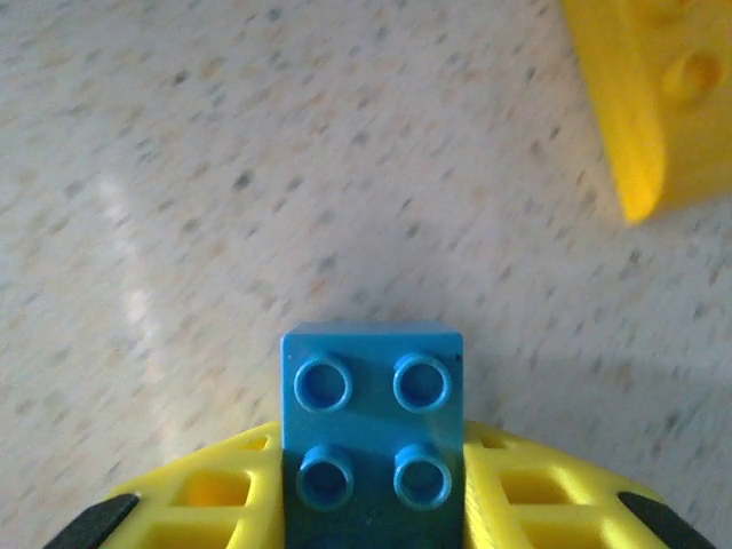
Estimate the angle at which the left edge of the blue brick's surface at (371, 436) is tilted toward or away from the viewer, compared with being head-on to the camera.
Away by 1°.
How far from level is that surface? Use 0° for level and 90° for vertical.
3°.
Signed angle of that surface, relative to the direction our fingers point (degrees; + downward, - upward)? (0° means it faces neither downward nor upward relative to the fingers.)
-28
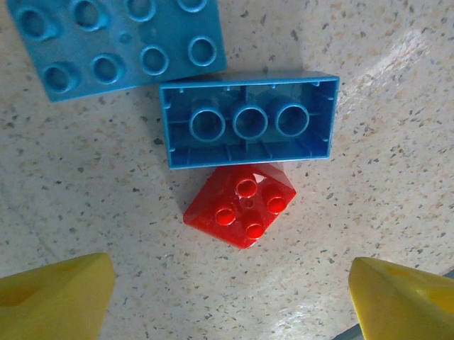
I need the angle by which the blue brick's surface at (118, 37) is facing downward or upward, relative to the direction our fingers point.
Down by 1°.
